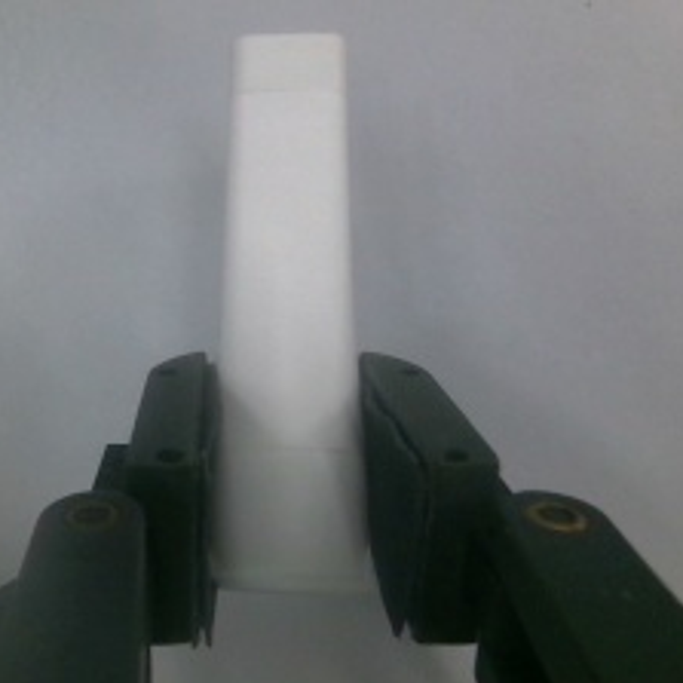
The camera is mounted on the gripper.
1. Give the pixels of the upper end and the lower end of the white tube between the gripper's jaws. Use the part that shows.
(285,36) and (289,588)
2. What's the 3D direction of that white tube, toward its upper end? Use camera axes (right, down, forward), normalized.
[-0.03, -0.96, 0.27]
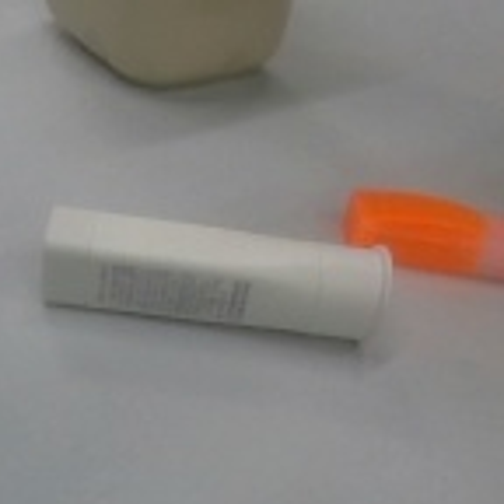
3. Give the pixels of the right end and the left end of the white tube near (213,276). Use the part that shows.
(387,297) and (43,256)
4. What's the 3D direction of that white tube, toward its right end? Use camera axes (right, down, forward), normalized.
[0.98, 0.13, 0.14]
